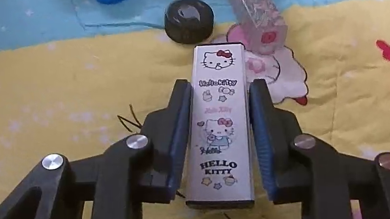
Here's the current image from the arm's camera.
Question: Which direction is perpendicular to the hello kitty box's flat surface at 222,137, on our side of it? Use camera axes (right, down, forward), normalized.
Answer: [-0.12, -0.43, -0.90]

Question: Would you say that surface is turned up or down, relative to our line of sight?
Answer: Up

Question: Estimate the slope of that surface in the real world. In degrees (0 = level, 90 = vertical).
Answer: 7°

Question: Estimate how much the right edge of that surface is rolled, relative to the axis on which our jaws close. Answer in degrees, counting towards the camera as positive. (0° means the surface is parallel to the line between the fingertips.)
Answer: 3

